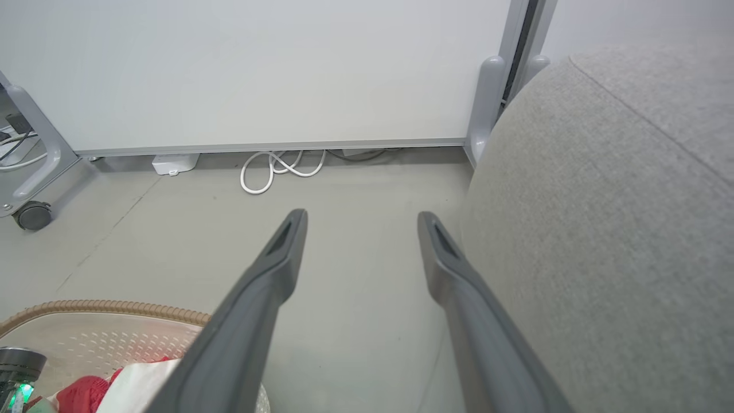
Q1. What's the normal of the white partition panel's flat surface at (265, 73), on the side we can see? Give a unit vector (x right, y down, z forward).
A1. (-0.02, 0.71, -0.71)

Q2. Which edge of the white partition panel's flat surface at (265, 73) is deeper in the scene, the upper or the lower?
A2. lower

